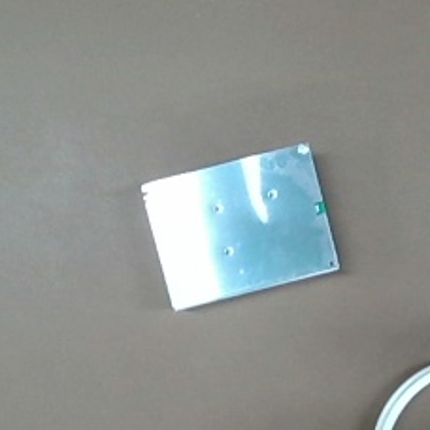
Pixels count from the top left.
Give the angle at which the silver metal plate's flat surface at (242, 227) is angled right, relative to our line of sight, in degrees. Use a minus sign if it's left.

0

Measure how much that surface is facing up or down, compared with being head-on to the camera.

0 degrees

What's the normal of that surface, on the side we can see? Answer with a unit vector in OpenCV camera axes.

[-0.03, -0.01, -1.00]

